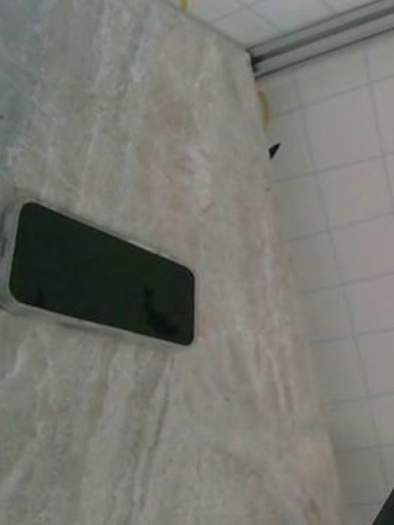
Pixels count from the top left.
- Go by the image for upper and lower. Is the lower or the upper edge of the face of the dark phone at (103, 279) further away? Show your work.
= Normal (right, down, forward): [0.74, -0.24, -0.62]
Result: The upper edge.
